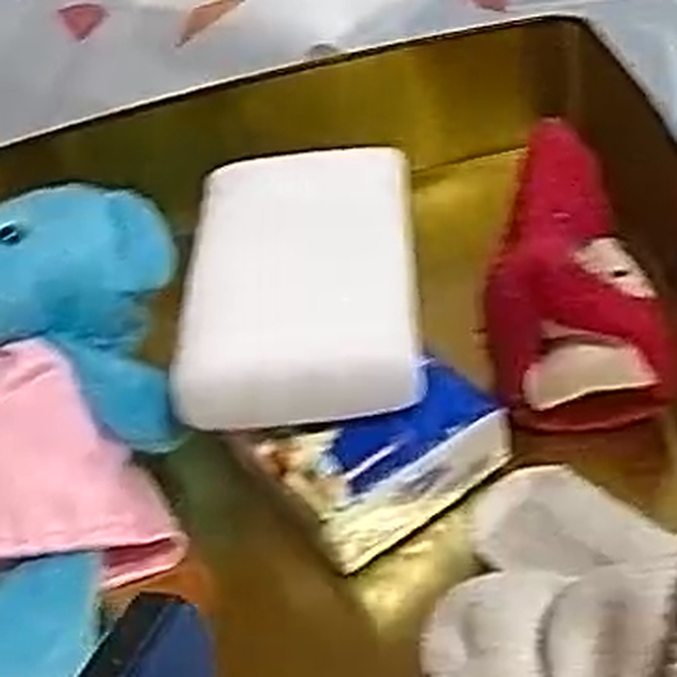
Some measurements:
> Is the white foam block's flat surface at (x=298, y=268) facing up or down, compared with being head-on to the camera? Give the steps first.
Normal (right, down, forward): x=-0.17, y=-0.66, z=-0.73
Result: Up
